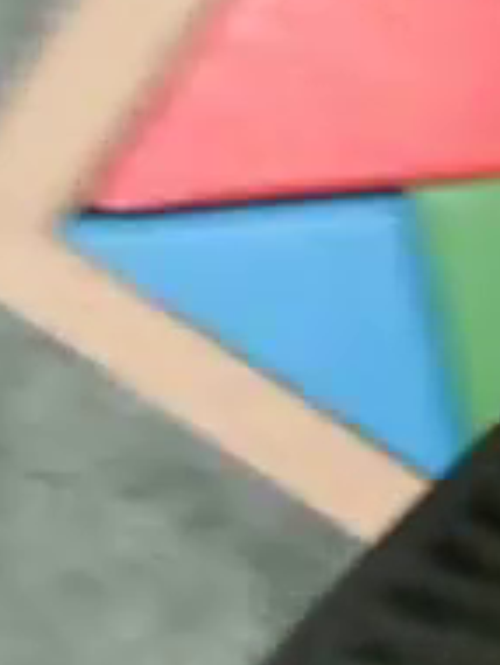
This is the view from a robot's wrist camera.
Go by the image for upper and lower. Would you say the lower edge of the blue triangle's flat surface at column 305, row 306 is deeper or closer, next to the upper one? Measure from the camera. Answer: Deeper
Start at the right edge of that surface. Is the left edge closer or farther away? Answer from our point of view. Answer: Farther away
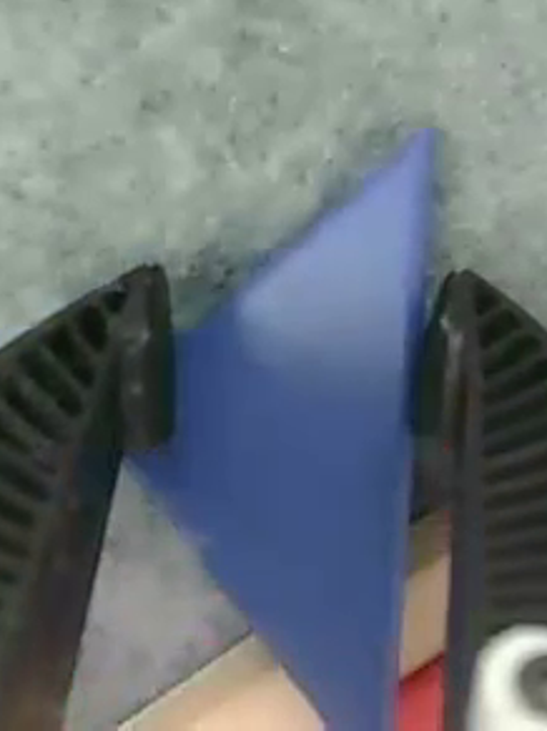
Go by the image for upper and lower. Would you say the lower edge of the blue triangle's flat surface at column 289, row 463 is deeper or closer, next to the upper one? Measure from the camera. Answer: Deeper
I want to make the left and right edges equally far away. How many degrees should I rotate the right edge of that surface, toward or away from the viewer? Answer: Turn it away from the viewer by 9°
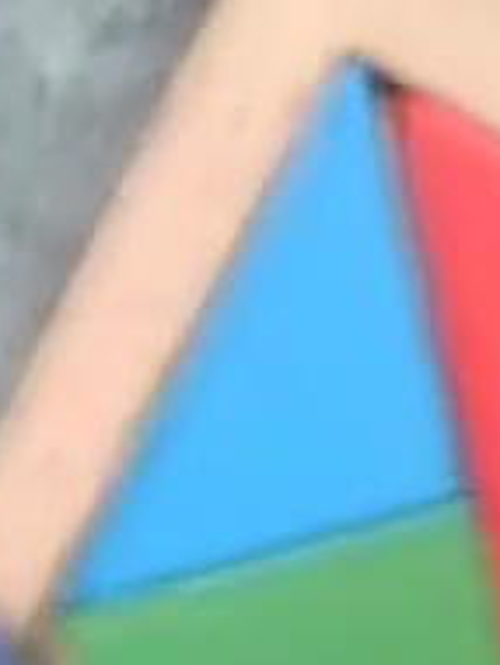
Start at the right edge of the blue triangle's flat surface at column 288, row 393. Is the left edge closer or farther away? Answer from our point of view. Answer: Closer
